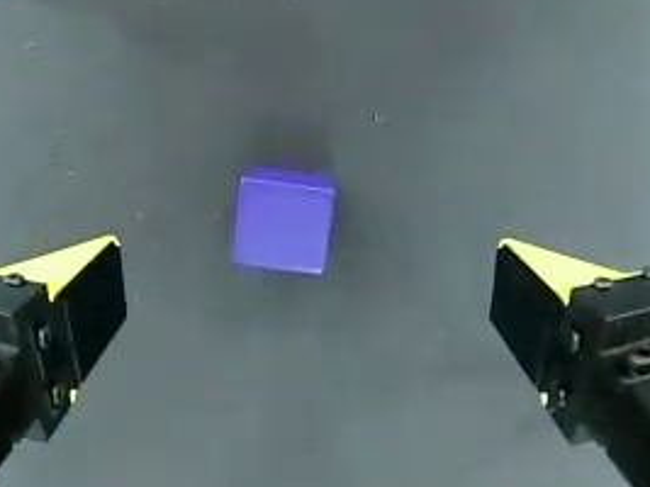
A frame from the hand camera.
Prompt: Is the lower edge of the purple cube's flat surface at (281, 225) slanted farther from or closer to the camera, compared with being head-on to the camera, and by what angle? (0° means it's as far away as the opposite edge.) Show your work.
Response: Normal (right, down, forward): x=0.00, y=0.25, z=-0.97
Result: farther by 13°

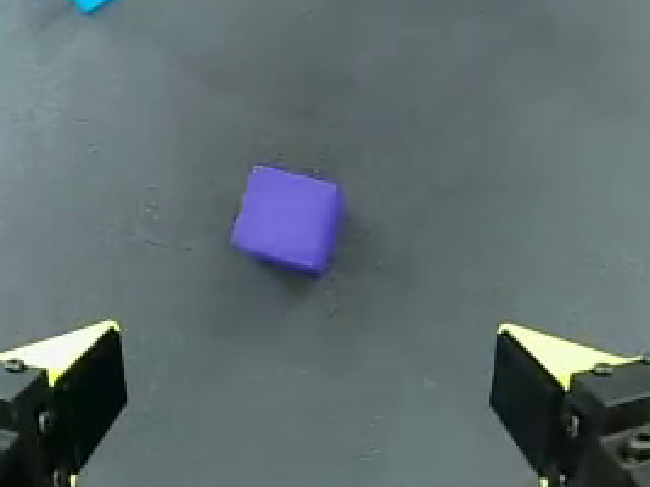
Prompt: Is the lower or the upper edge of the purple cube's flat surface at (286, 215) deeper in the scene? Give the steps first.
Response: Normal (right, down, forward): x=-0.06, y=-0.16, z=-0.98
Result: upper

